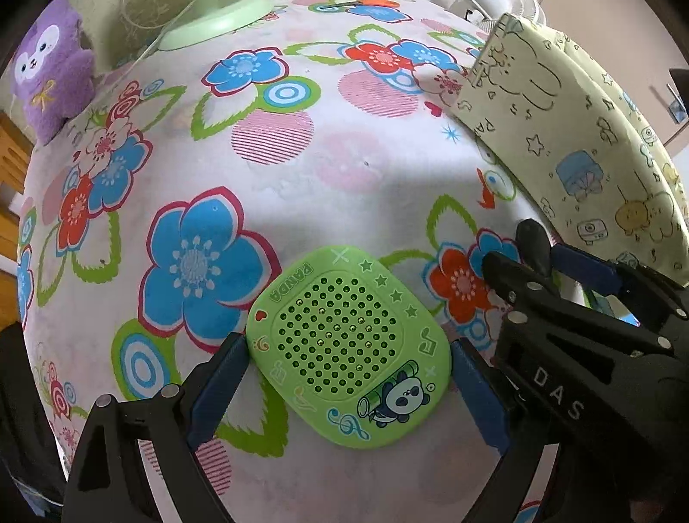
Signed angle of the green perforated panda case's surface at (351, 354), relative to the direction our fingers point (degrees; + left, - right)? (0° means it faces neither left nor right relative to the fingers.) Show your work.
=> Normal (right, down, forward): x=-0.02, y=-0.31, z=-0.95
Fingers: x=0.00, y=-0.26, z=0.97
Result: 1
